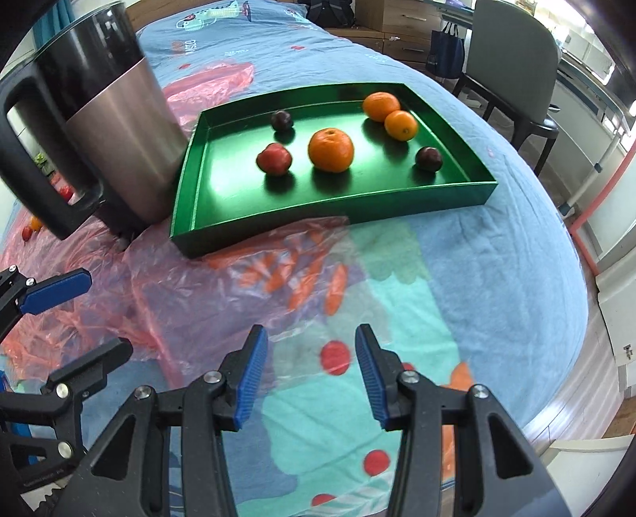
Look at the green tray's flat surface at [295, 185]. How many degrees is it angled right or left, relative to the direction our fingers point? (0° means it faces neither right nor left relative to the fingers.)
left by 5 degrees
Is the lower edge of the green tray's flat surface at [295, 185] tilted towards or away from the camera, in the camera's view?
towards the camera
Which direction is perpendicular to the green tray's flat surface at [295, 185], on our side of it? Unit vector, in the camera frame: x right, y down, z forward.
x=-0.04, y=-0.46, z=-0.89
